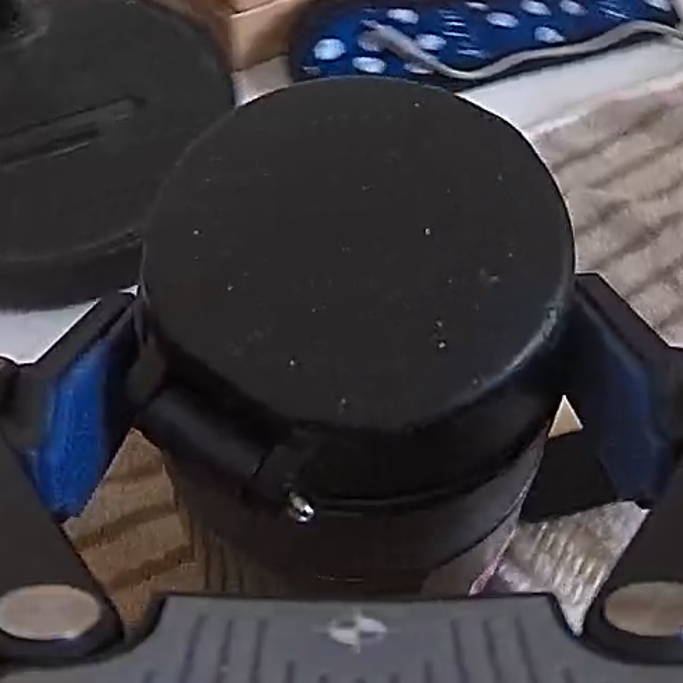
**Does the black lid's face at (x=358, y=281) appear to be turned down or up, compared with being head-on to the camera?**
Up

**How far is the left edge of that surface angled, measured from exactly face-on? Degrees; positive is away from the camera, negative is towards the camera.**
-1

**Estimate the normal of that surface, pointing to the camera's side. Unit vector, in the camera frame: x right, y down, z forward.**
[0.00, -0.47, -0.88]

